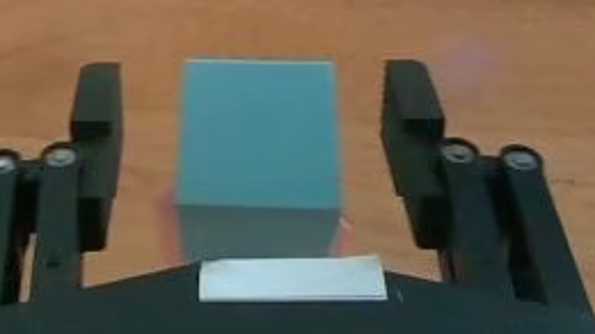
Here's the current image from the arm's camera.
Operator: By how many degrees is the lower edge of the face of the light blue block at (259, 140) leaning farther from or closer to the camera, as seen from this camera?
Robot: 30 degrees closer to the camera
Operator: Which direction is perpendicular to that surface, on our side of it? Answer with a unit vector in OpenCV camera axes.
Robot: [0.03, -0.47, -0.88]
